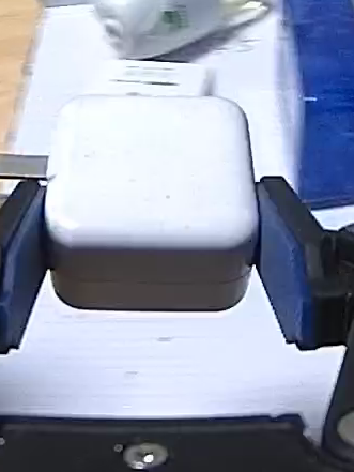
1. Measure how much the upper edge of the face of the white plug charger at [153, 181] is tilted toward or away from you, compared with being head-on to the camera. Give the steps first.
Normal (right, down, forward): [0.04, -0.55, -0.83]
Result: away from me by 37°
